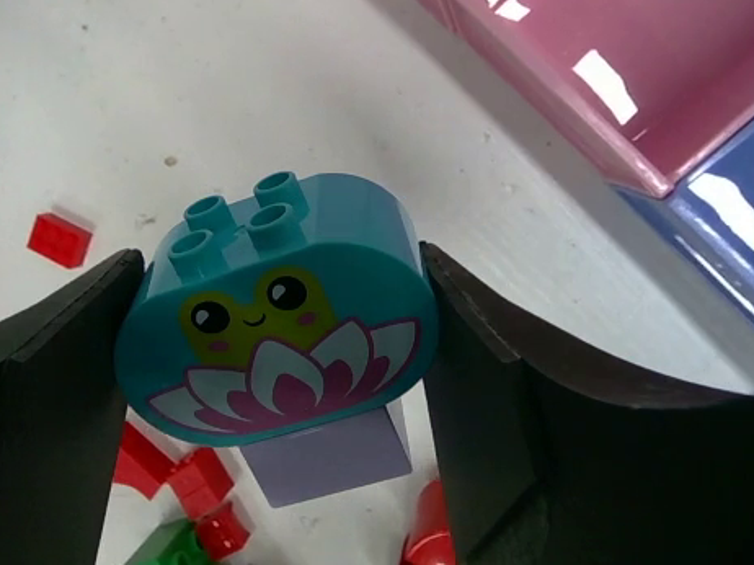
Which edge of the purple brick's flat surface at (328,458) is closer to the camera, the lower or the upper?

upper

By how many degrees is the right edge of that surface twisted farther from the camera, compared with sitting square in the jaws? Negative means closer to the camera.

-2

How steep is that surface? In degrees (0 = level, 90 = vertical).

25°

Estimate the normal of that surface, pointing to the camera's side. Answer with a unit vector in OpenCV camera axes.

[0.06, 0.54, -0.84]

